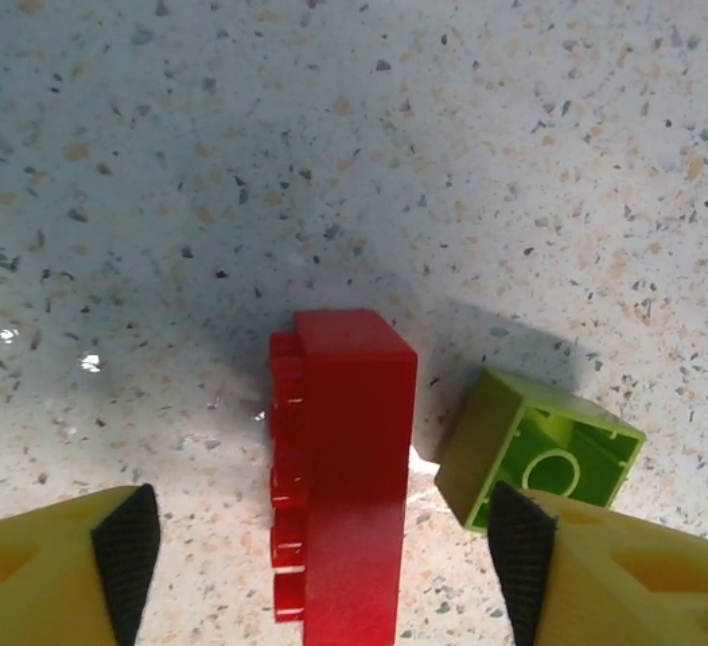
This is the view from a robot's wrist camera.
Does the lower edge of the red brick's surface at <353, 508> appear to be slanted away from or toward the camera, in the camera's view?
Away.
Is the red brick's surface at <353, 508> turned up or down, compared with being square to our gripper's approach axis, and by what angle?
Up by 11°.
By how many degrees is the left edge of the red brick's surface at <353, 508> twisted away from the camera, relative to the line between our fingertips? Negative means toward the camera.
-9
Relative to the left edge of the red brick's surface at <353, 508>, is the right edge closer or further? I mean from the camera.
Further.
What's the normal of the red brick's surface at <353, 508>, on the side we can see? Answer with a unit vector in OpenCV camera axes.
(0.19, 0.27, -0.94)
